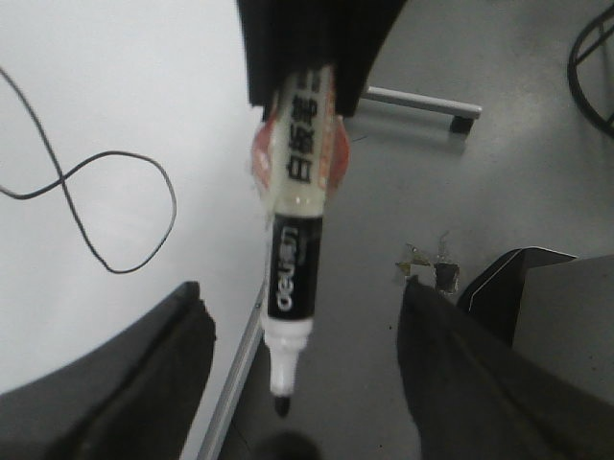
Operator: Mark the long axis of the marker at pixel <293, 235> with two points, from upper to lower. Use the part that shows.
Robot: <305, 64> and <280, 416>
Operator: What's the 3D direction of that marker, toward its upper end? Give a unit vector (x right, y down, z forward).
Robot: (0.07, -0.97, -0.23)
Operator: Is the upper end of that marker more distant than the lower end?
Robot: no
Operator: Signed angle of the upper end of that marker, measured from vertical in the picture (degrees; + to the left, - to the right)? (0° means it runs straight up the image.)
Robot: -4
